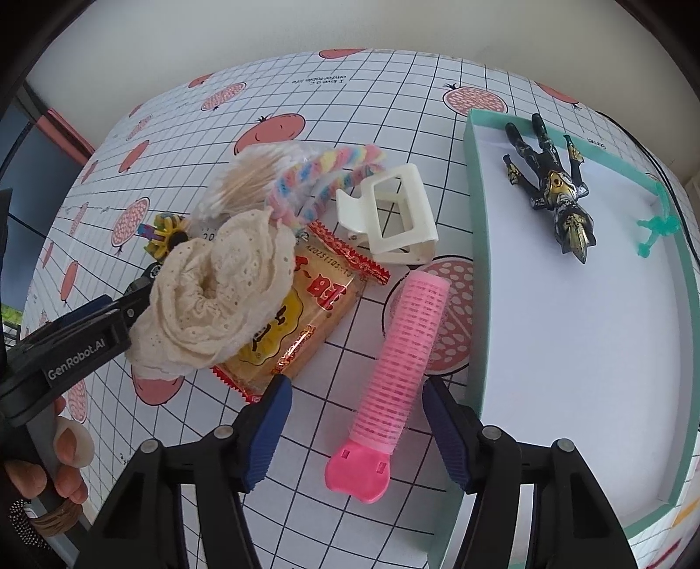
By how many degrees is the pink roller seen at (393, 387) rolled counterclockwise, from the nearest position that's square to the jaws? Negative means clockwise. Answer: -25
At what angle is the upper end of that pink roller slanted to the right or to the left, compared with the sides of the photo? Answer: To the right by 22°
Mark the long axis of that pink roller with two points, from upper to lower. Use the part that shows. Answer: (433, 275) and (345, 495)
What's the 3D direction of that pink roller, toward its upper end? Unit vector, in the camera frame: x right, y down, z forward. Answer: (0.38, -0.88, 0.30)
